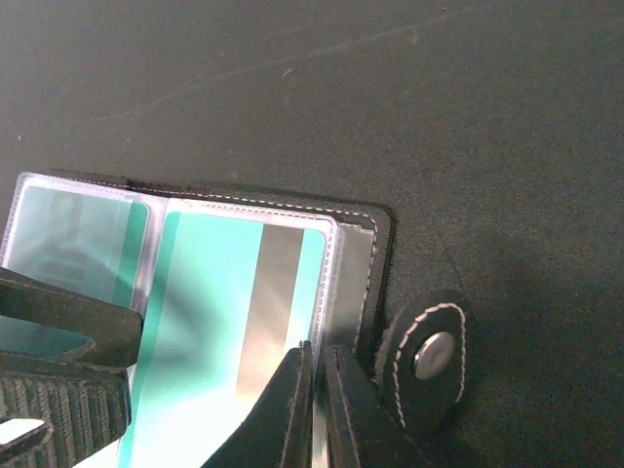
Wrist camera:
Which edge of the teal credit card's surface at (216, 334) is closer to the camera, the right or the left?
Right
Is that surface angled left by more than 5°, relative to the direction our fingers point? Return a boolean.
True
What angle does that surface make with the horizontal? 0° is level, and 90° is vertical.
4°
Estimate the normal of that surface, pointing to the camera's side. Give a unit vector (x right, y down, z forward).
x=-0.35, y=-0.15, z=-0.93
